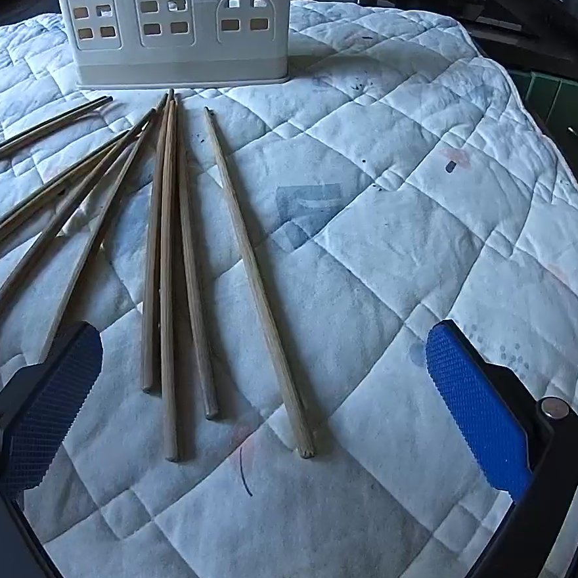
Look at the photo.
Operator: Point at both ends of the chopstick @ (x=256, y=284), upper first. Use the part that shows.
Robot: (x=206, y=108) and (x=310, y=457)
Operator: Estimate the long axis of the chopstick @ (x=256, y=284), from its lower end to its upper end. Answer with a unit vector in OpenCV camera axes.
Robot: [-0.29, -0.81, 0.50]
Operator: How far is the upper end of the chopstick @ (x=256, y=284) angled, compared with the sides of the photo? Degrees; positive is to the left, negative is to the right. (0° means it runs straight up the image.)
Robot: 17
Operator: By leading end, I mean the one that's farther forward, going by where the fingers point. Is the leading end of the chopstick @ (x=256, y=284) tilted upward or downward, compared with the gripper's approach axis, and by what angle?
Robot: Up by 32°
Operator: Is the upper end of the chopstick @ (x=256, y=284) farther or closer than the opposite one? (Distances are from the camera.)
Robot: Farther
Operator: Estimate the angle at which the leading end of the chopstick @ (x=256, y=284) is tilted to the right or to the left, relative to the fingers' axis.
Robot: Left by 16°
